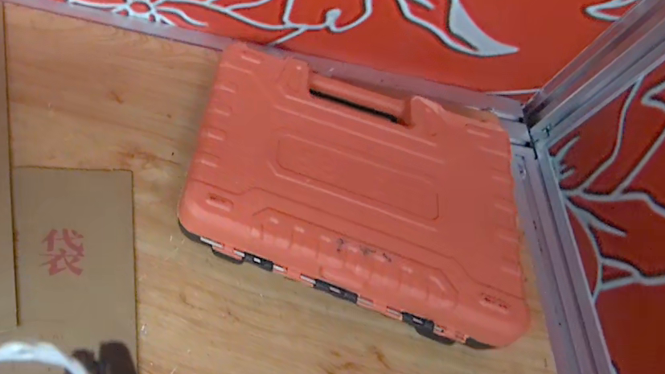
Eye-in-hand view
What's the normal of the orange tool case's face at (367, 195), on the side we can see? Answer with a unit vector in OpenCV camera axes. x=0.37, y=-0.44, z=-0.82
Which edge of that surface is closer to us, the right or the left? Left
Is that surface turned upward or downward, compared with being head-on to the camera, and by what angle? Up by 28 degrees
